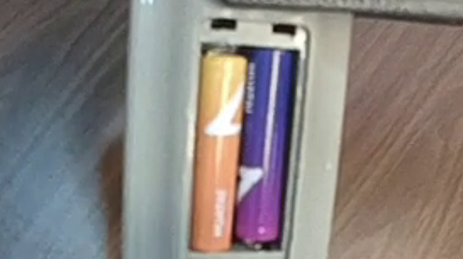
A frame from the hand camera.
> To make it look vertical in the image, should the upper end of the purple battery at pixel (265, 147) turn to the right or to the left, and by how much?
turn it left by 5 deg
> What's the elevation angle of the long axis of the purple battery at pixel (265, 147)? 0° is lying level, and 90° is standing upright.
25 deg
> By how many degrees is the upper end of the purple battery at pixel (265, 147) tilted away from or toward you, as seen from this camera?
toward by 6 deg
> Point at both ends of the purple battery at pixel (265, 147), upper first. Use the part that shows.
(273, 49) and (257, 244)
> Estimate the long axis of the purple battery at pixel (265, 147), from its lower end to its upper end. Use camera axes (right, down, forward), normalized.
[0.07, -0.99, -0.07]
